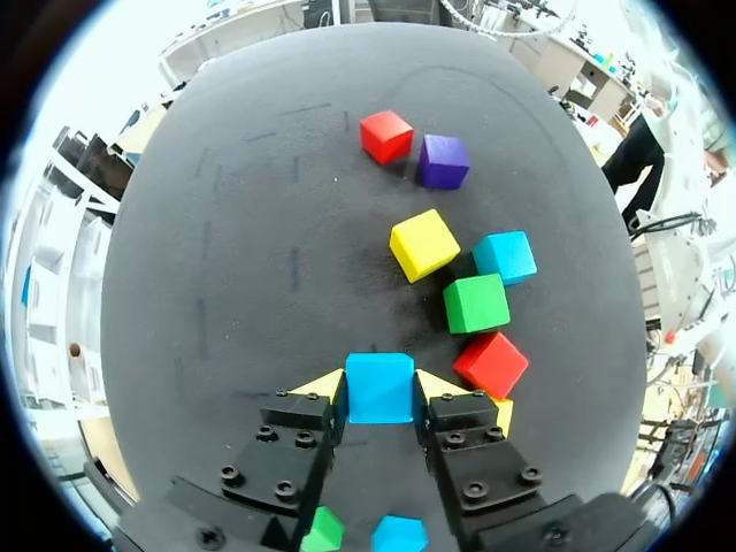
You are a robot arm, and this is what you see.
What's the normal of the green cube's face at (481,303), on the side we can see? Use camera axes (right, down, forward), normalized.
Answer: (-0.04, -0.25, -0.97)
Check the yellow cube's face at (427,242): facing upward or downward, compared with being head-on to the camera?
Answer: up
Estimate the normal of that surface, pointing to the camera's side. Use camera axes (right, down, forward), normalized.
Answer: (-0.02, -0.26, -0.97)
